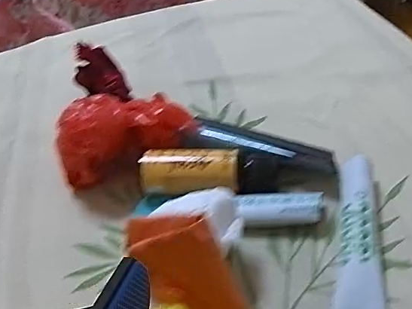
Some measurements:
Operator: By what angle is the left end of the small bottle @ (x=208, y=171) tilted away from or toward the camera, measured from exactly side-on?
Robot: away by 6°
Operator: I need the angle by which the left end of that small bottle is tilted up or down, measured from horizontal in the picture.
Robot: 0°
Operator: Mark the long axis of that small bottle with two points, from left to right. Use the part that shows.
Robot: (x=138, y=171) and (x=279, y=171)
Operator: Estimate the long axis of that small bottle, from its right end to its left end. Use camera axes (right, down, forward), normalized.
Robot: x=-0.99, y=0.00, z=0.11
